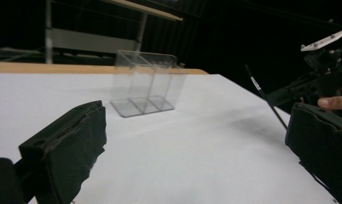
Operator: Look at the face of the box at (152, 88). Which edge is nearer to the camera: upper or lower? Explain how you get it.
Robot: Normal (right, down, forward): [0.58, 0.54, -0.62]
Result: Upper
